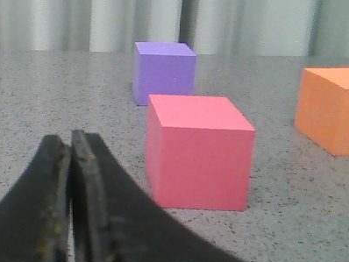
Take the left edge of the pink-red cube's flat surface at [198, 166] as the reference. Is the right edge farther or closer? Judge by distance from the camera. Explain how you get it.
Normal (right, down, forward): (0.15, 0.43, -0.89)
Result: Farther.

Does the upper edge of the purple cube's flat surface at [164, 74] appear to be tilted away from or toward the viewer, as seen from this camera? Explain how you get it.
Normal (right, down, forward): (0.16, 0.43, -0.89)
Result: Toward the viewer.

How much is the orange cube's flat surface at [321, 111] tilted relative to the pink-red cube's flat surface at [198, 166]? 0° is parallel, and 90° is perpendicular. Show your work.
Normal (right, down, forward): (-0.96, 0.06, -0.29)
Other normal: (0.15, 0.43, -0.89)
Result: 82 degrees.

